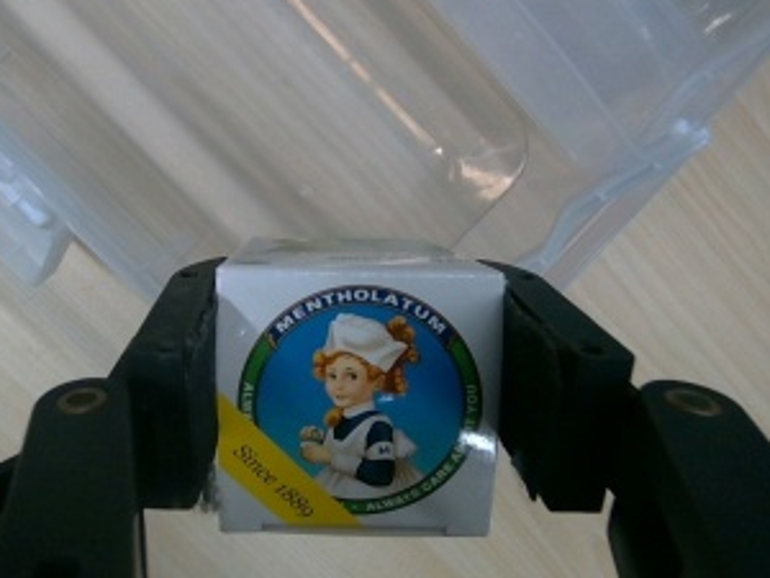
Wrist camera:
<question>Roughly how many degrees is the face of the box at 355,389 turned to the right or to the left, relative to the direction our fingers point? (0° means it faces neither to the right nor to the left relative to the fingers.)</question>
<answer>2° to the right.</answer>
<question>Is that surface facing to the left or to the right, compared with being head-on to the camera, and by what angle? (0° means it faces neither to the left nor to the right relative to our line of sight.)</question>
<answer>8° to the right.</answer>
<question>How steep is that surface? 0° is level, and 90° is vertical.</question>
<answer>6°.</answer>
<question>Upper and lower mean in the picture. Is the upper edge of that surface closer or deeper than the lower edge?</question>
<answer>Closer.</answer>
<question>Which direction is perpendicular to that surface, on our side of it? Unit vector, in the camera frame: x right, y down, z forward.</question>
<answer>[0.19, 0.09, -0.98]</answer>
